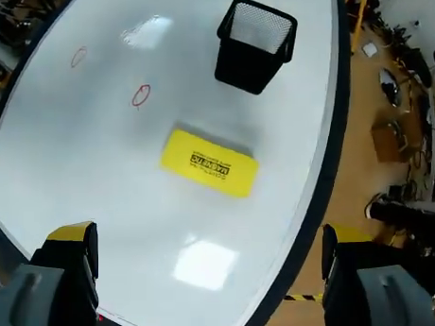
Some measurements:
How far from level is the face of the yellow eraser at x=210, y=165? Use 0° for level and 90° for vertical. 3 degrees
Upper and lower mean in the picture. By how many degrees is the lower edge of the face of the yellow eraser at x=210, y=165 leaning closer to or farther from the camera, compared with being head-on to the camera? closer to the camera by 1 degree
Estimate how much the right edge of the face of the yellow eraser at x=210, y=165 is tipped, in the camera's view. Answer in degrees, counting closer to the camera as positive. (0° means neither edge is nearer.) -1
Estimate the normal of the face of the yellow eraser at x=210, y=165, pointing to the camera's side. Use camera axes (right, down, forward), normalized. x=0.06, y=-0.02, z=-1.00
